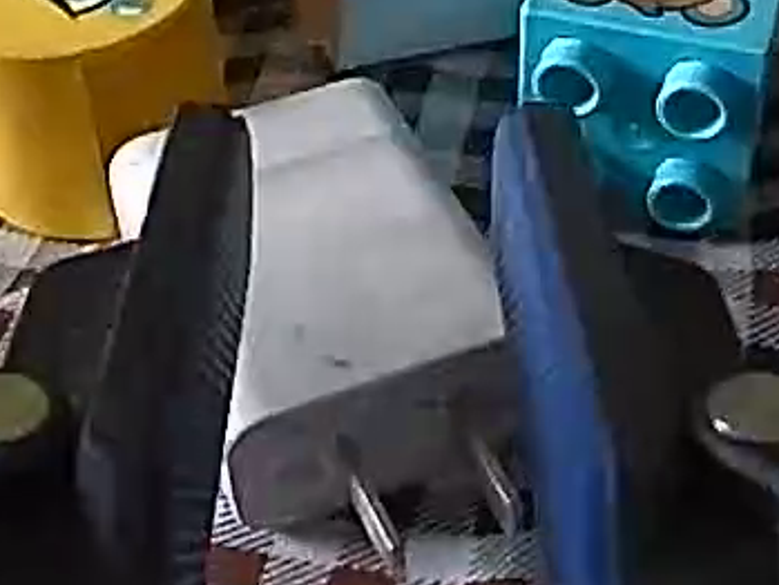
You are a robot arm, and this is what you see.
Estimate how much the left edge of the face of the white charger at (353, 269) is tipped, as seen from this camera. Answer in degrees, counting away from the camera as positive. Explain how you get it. Normal (right, down, forward): [-0.03, -0.66, -0.75]
Result: 4
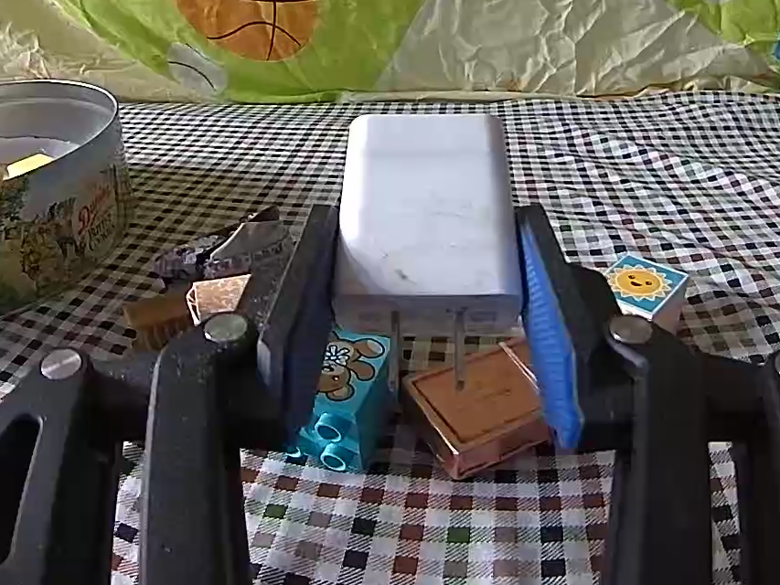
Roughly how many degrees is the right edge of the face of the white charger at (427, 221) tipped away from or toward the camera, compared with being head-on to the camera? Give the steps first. Normal (right, down, forward): [-0.06, -0.39, -0.92]
Result: 0°
